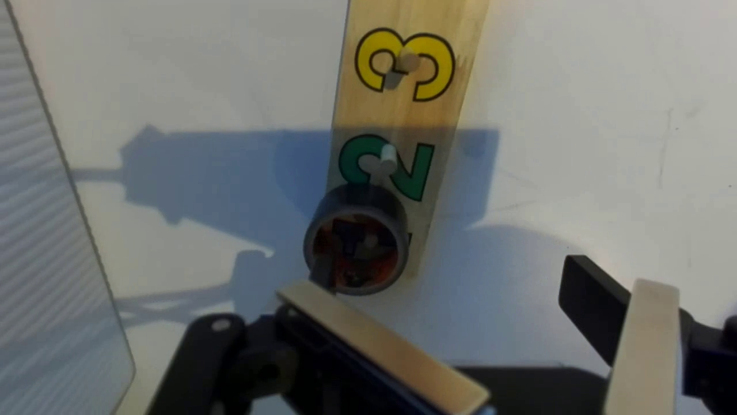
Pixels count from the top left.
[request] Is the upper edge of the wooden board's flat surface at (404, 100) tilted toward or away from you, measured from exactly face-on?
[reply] Toward
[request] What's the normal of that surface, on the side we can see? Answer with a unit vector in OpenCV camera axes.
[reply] (-0.08, 0.40, -0.92)
